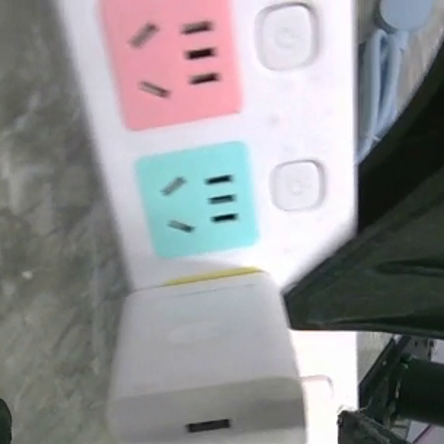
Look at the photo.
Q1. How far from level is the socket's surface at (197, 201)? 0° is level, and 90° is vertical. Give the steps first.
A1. Normal (right, down, forward): [0.08, 0.39, -0.92]
Up: [0.80, 0.02, -0.60]
Result: 51 degrees

